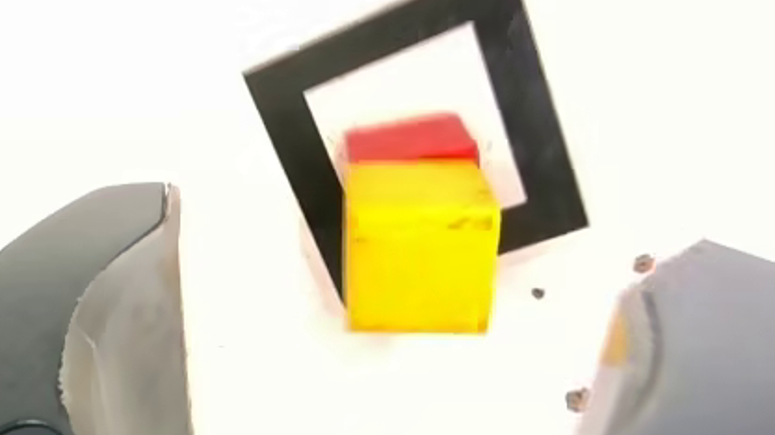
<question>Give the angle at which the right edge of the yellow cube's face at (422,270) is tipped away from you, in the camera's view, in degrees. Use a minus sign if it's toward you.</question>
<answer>8</answer>
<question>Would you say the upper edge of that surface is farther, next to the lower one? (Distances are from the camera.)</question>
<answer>no</answer>
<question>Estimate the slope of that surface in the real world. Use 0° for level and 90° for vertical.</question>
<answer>1°</answer>
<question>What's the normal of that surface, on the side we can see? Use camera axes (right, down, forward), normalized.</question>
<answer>[0.08, 0.37, -0.93]</answer>
